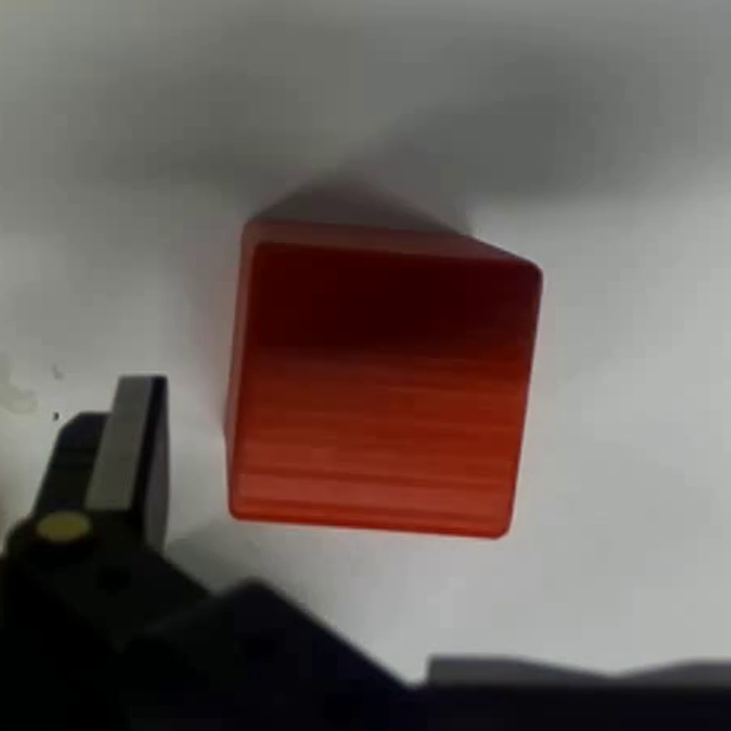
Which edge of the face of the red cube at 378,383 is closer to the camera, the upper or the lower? the upper edge
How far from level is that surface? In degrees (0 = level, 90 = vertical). 0 degrees
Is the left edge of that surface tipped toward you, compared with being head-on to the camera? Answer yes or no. yes
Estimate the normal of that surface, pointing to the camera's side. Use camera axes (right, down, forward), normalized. x=0.14, y=0.22, z=-0.97
